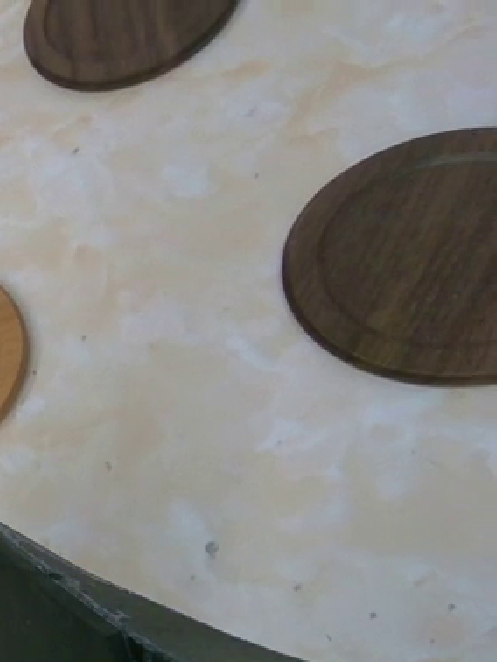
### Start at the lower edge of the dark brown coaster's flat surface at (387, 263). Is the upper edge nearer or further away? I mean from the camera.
further away

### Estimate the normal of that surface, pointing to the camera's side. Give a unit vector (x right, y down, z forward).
(-0.05, -0.42, -0.90)

